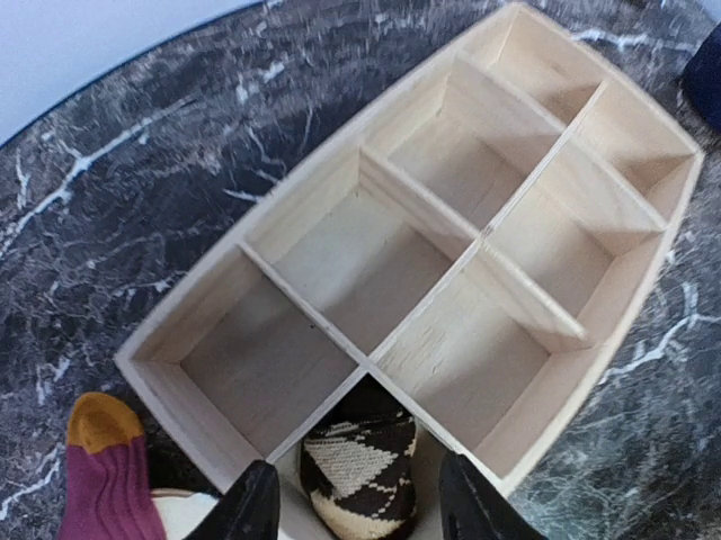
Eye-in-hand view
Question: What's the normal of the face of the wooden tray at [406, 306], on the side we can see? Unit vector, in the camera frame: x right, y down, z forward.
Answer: [-0.01, -0.24, -0.97]

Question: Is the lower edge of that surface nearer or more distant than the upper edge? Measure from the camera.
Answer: nearer

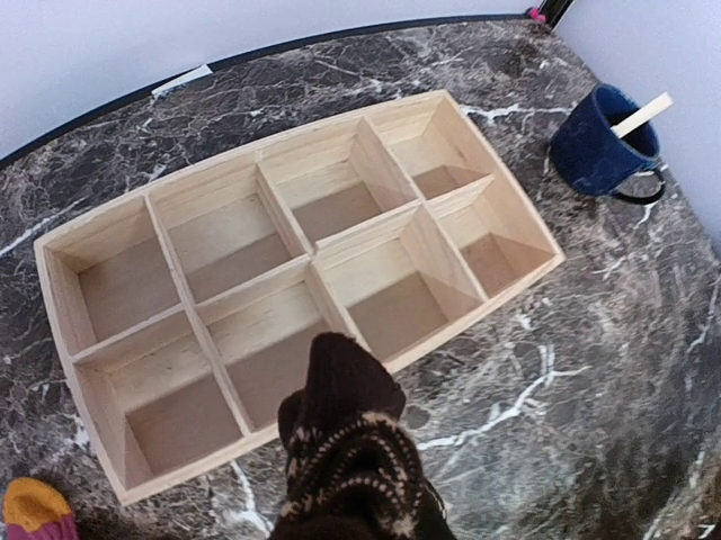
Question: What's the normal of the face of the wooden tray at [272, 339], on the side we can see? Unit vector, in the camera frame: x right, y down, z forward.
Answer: [0.21, -0.33, -0.92]

